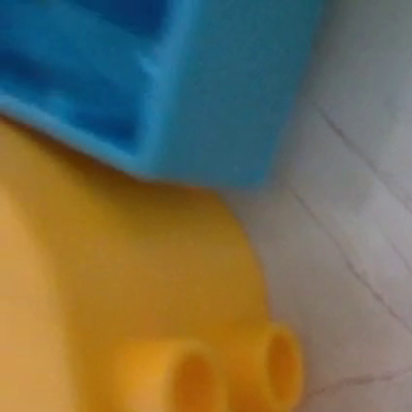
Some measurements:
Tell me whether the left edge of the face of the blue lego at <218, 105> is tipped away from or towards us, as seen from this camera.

towards us

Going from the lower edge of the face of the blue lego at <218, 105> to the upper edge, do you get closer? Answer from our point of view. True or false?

true

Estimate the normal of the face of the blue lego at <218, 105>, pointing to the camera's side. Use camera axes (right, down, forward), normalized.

[0.77, 0.46, -0.44]

